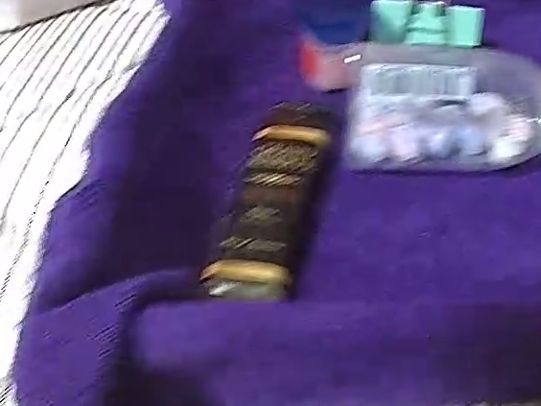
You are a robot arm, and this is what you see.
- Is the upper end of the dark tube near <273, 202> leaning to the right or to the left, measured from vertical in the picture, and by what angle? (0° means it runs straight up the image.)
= 17 degrees right
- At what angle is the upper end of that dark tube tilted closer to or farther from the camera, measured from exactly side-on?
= 42 degrees farther
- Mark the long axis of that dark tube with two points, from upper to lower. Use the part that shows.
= <307, 100> and <243, 306>
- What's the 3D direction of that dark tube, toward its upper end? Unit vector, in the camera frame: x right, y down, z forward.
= (0.21, -0.74, 0.64)
